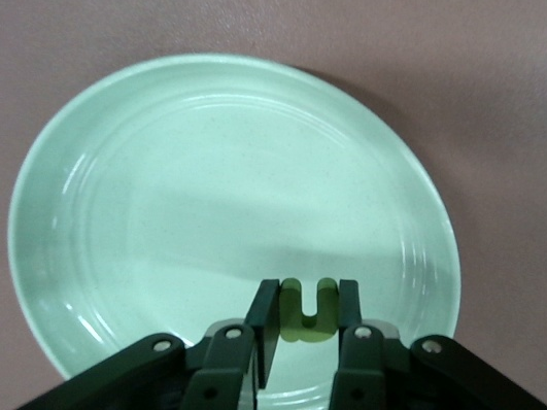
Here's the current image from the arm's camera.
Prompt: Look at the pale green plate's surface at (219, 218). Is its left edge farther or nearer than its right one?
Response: Farther

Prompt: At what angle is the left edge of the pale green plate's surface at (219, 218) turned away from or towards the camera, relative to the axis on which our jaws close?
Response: Away by 4°

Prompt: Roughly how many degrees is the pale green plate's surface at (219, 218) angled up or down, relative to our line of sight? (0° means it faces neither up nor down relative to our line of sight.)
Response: Down by 25°

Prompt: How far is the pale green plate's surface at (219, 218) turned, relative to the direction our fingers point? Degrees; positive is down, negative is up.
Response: 12

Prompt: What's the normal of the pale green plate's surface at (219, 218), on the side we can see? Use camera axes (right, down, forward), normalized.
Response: [-0.21, 0.37, -0.90]

